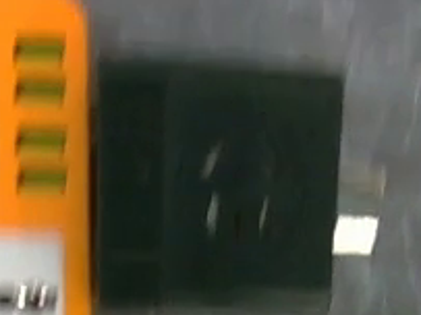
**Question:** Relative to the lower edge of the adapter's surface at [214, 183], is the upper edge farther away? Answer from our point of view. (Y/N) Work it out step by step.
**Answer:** Normal (right, down, forward): [0.08, -0.18, -0.98]
Result: Y

